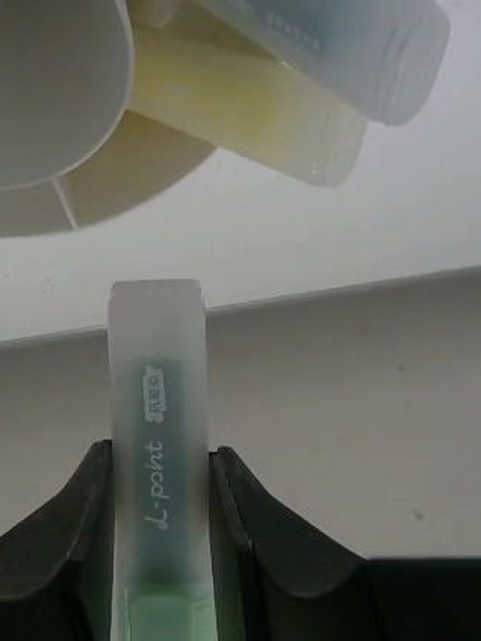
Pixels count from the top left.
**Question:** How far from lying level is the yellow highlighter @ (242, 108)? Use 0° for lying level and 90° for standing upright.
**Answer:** 36 degrees

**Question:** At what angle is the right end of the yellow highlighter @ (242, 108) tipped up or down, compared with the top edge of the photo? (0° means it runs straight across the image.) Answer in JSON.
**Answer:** {"direction": "down", "degrees": 24}

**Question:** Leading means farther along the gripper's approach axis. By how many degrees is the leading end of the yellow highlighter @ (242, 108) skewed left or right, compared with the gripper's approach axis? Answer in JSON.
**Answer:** {"direction": "left", "degrees": 65}

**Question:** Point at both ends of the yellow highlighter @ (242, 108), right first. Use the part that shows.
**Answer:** (356, 158) and (125, 57)

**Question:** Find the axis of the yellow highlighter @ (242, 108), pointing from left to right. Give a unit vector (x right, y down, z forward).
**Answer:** (0.90, 0.44, -0.04)

